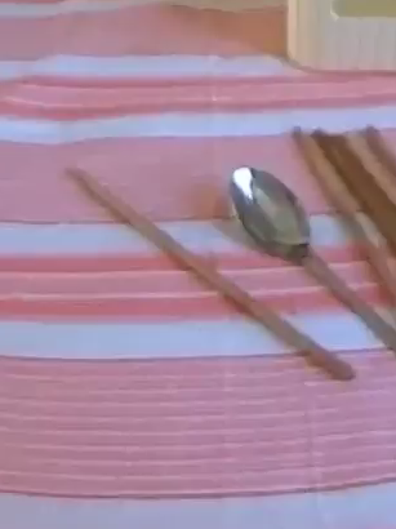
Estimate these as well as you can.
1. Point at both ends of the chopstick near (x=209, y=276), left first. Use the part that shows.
(x=69, y=167) and (x=354, y=376)
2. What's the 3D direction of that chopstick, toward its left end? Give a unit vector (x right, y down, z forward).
x=-0.66, y=-0.51, z=0.55
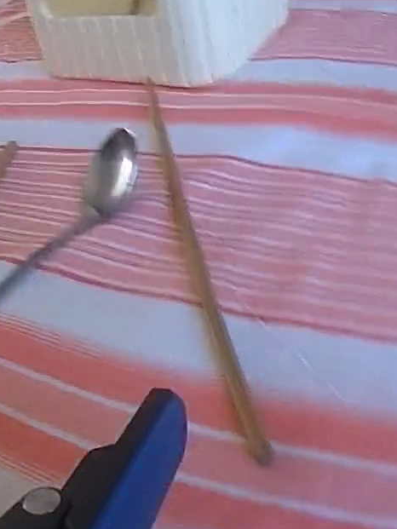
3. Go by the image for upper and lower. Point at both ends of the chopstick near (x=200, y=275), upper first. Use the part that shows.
(x=149, y=81) and (x=265, y=465)
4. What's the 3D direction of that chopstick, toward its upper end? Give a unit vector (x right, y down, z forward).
x=-0.21, y=-0.70, z=0.68
